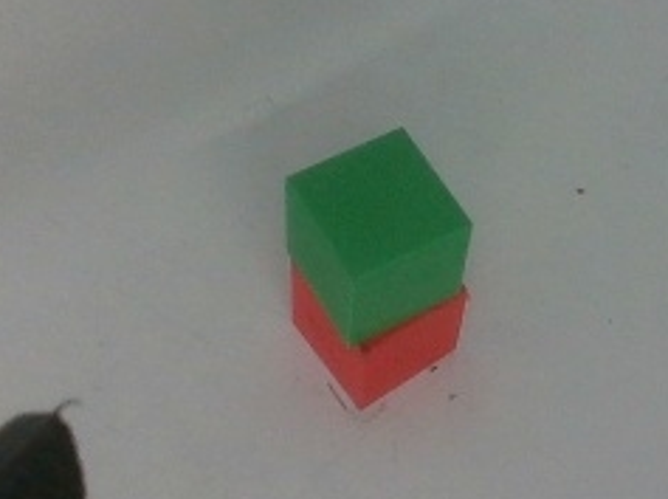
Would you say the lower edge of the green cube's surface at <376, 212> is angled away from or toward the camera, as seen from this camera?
Toward.
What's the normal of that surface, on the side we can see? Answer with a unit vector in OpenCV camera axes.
[0.04, -0.49, -0.87]
